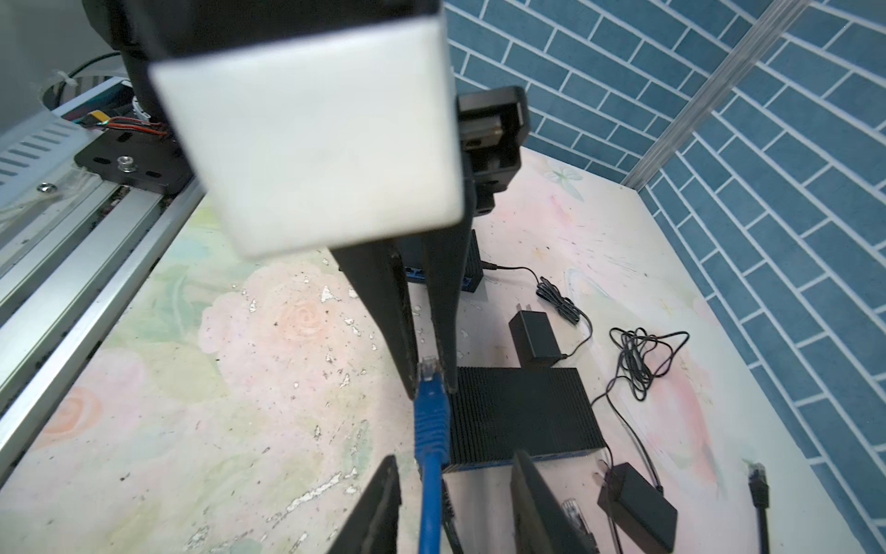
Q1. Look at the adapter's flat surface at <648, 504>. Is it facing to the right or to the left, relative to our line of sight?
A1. To the right

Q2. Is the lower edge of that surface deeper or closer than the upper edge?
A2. Closer

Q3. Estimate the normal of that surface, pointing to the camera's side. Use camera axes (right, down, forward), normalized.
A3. x=0.34, y=-0.61, z=-0.72

